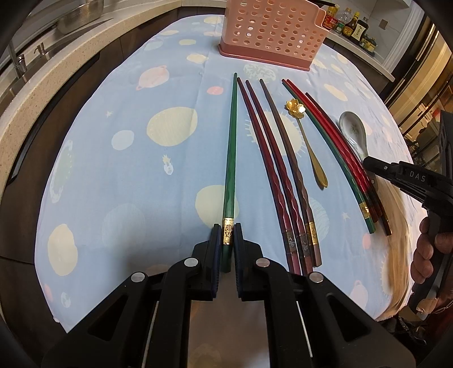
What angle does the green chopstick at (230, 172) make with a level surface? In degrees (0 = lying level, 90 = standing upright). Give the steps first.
Ends: lower (225, 272); upper (235, 73)
Axis, upper to lower (right, down, forward): (-0.06, 0.91, -0.42)
Up: (0.14, -0.40, -0.90)
Result: 0 deg
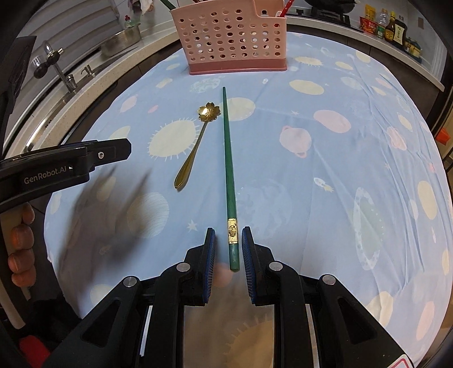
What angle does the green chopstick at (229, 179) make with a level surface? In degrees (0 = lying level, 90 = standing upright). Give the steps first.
Ends: lower (235, 271); upper (223, 87)
Axis, upper to lower (right, down, forward): (0.04, 0.86, -0.51)
Up: (-0.16, -0.49, -0.86)
Result: 1 deg
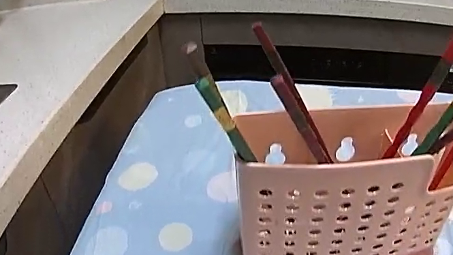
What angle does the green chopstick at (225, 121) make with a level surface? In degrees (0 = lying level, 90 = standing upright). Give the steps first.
Ends: upper (200, 77); lower (251, 164)
Axis, lower to upper (right, down, forward): (-0.32, -0.54, -0.78)
Up: (-0.05, -0.81, -0.58)
Result: 65 deg
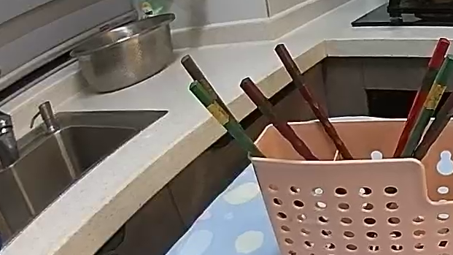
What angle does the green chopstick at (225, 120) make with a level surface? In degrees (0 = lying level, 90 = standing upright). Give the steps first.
Ends: upper (191, 82); lower (261, 158)
Axis, lower to upper (right, down, forward): (-0.62, -0.64, -0.46)
Up: (-0.26, -0.89, -0.38)
Result: 64 deg
